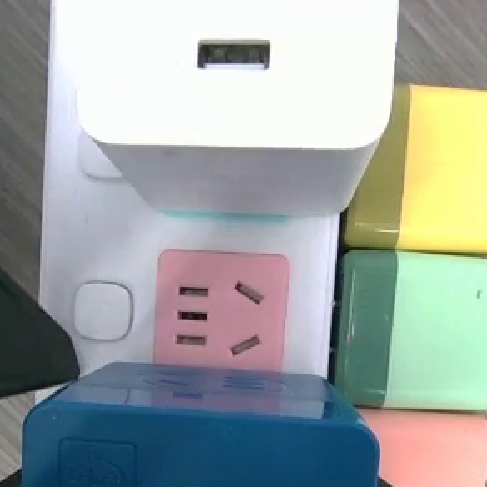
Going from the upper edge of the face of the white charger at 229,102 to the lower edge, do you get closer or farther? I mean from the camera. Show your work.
Normal (right, down, forward): (-0.07, -0.13, -0.99)
Result: closer

